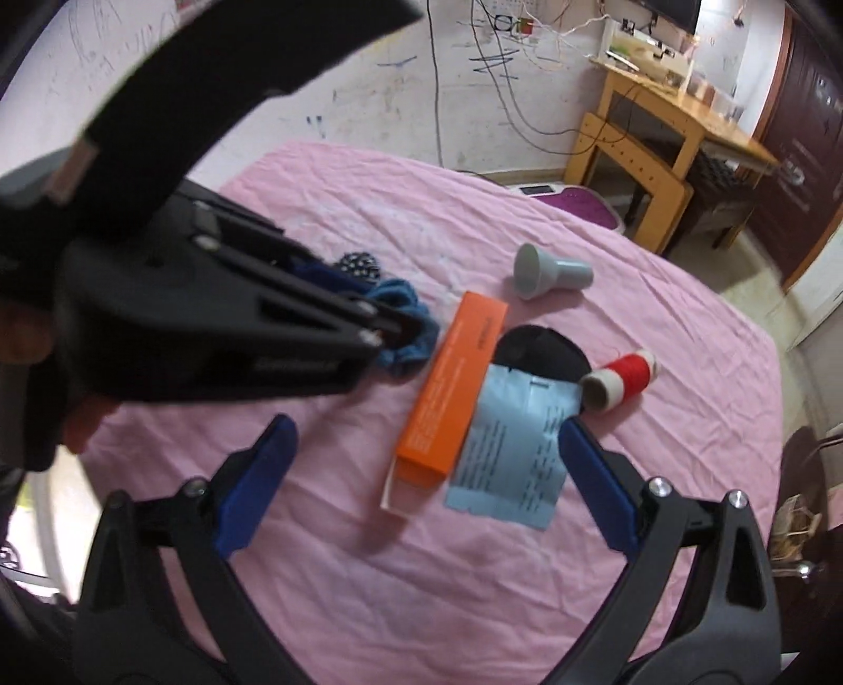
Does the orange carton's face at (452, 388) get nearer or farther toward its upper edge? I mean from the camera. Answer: farther
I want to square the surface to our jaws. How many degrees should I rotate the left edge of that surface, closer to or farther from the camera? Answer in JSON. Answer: {"turn": "farther", "degrees": 1}
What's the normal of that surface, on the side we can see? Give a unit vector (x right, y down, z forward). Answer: x=0.01, y=-0.49, z=-0.87
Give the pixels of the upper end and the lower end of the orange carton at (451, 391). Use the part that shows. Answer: (487, 296) and (412, 484)
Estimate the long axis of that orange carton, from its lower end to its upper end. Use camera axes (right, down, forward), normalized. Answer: x=0.38, y=-0.81, z=0.45
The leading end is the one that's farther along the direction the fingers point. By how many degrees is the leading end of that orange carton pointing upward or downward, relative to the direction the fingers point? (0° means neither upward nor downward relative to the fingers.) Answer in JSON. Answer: {"direction": "up", "degrees": 44}
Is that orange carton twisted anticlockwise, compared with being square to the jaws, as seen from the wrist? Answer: no
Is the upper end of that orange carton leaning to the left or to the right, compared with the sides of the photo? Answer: right
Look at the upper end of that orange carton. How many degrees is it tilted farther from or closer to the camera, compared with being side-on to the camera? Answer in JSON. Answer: {"direction": "farther", "degrees": 23}
